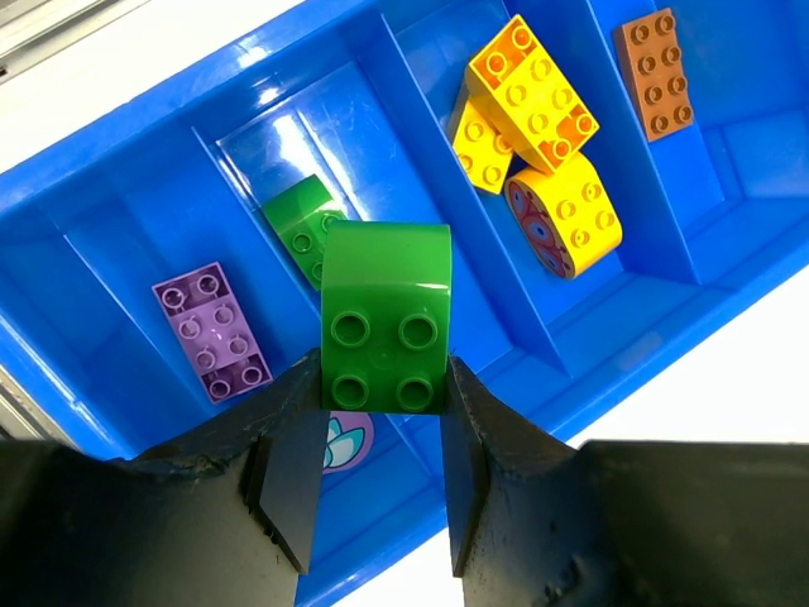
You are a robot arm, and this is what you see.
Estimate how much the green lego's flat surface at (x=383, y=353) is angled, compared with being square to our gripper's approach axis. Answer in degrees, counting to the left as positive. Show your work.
Normal (right, down, forward): [0.01, 0.23, -0.97]
Fingers: [0.01, -0.77, 0.64]
Result: -1
